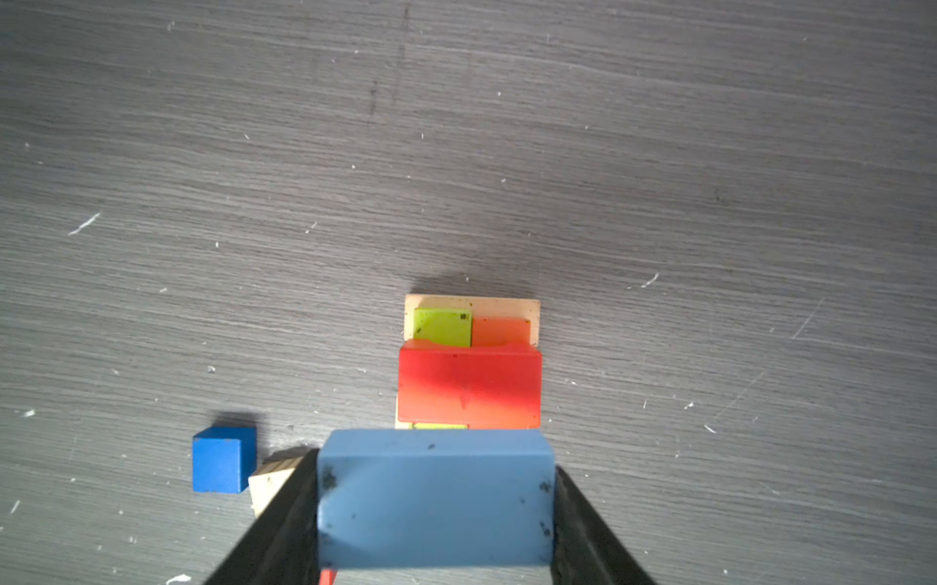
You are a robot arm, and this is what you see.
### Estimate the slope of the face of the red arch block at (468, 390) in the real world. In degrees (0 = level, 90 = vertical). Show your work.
Normal (right, down, forward): x=-0.01, y=-0.03, z=-1.00
Up: x=0.01, y=0.03, z=-1.00
Result: 4 deg.

